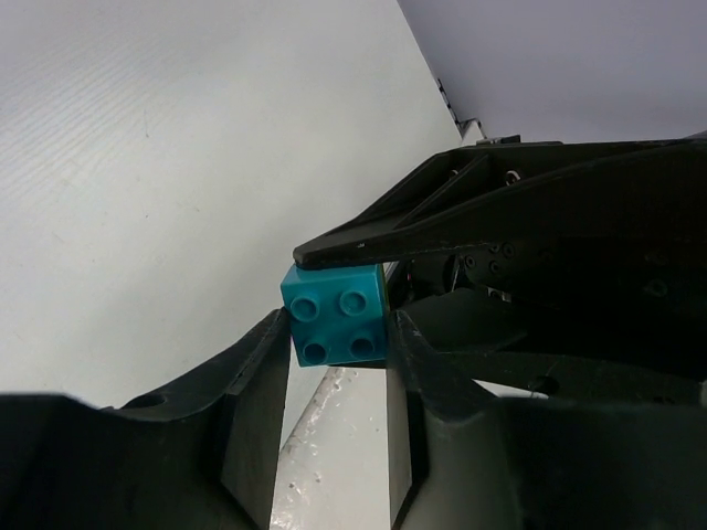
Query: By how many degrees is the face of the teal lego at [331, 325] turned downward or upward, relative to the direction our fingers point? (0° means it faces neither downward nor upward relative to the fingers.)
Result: 33° up
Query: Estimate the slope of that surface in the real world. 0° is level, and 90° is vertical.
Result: 51°
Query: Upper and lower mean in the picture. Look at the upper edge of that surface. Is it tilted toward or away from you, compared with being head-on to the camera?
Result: toward
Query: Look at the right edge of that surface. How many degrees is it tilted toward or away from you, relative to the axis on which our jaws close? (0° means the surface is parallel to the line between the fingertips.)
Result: 3° toward
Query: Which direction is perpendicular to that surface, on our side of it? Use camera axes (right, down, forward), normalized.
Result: [-0.04, 0.28, -0.96]
